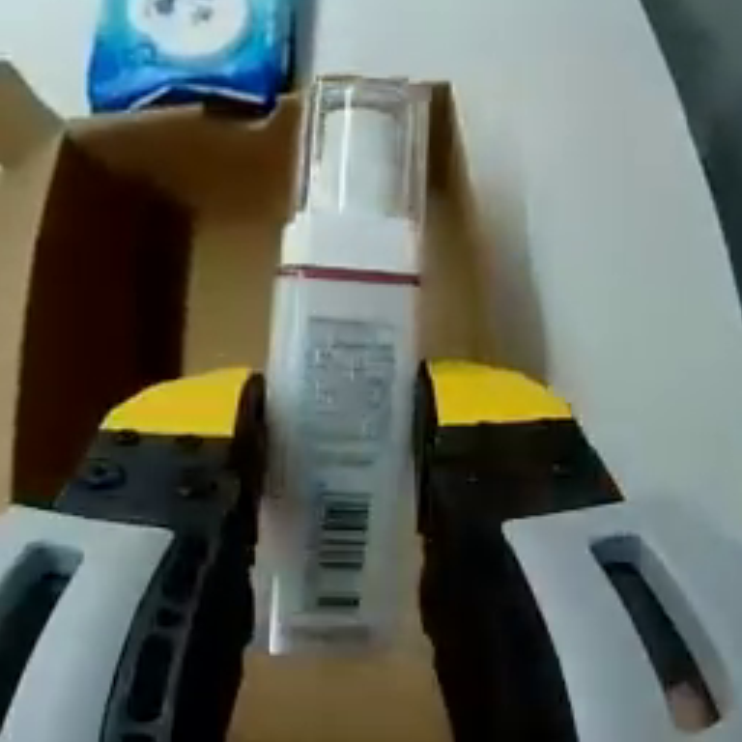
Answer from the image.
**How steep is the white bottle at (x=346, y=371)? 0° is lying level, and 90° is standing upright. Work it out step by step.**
Ends: lower (x=324, y=655); upper (x=364, y=80)
Axis, upper to lower (right, down, forward): (-0.06, 1.00, -0.06)
Up: (-0.09, -0.14, -0.99)
Result: 5 deg

